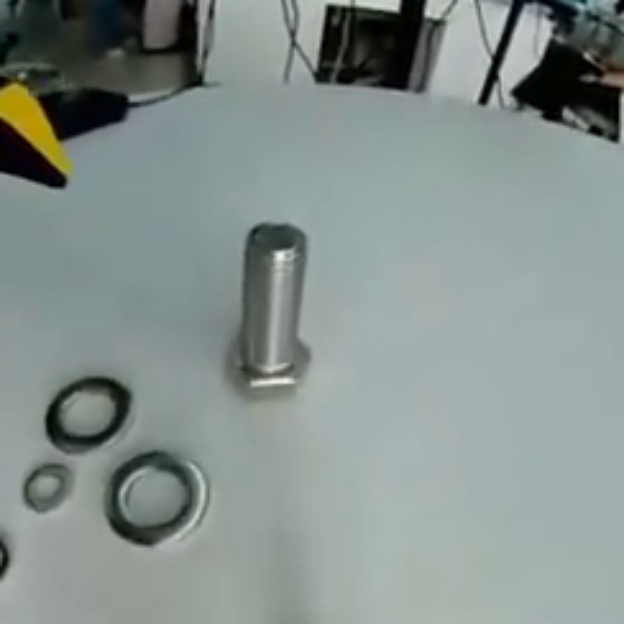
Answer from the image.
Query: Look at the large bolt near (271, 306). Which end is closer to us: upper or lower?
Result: the upper end
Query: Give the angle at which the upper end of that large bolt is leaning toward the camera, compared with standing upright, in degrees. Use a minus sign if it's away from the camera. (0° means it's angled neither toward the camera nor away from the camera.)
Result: -2
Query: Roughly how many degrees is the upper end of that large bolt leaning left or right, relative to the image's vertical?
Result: right by 2°
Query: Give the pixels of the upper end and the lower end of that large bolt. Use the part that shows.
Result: (275, 223) and (268, 390)
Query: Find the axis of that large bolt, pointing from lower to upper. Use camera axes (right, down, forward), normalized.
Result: (0.08, -0.76, -0.65)
